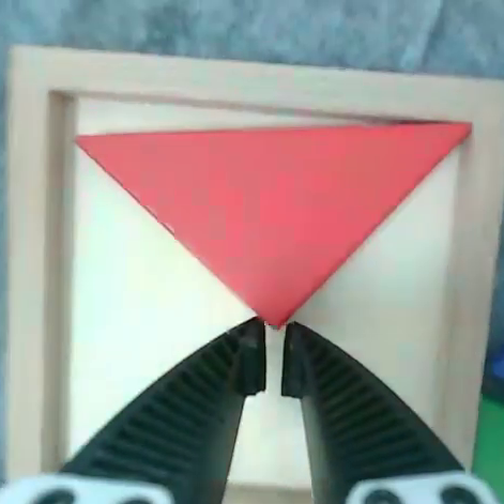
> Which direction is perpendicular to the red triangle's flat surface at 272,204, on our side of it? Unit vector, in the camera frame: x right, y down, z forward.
[-0.10, 0.09, -0.99]
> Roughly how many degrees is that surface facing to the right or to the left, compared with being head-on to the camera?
To the left by 3°
